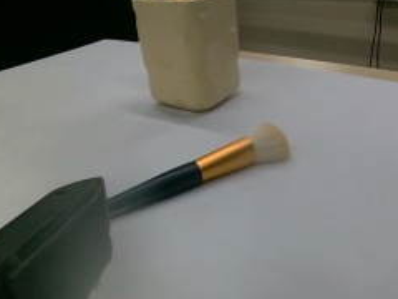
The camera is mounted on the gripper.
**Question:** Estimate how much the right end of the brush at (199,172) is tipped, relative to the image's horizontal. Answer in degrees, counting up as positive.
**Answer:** 22

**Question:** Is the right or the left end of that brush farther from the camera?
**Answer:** Right.

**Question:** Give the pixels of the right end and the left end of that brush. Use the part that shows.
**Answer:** (285,137) and (106,208)

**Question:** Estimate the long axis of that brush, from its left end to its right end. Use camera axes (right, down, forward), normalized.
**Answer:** (0.90, -0.34, 0.27)

